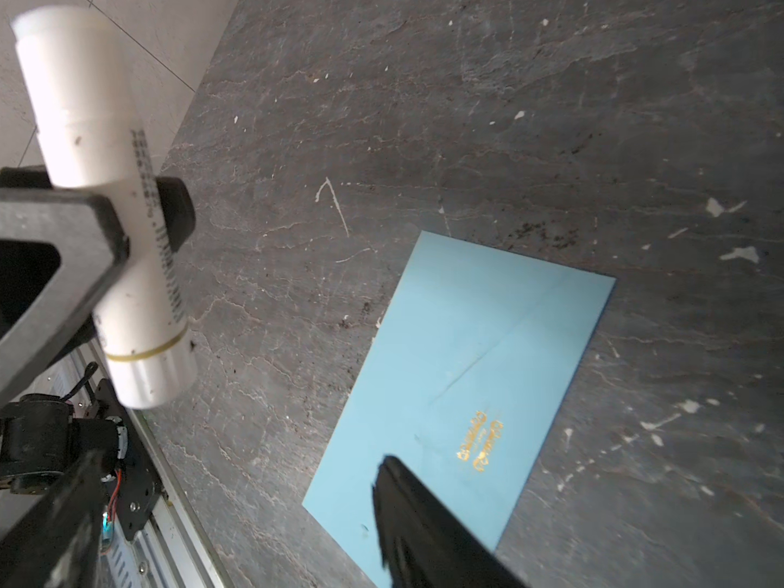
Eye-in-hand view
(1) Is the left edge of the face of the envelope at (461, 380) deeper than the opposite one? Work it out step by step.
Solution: Normal (right, down, forward): (-0.36, -0.24, -0.90)
Result: yes
